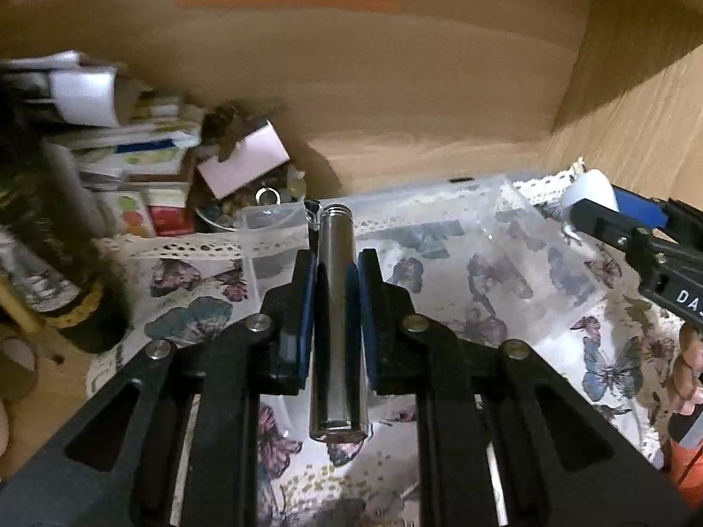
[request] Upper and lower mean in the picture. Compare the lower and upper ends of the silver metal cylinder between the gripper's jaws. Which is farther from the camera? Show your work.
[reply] Ends: upper x=336, y=204; lower x=339, y=443
Axis, lower to upper (right, down, forward): x=-0.04, y=-0.71, z=0.70
Result: the upper end
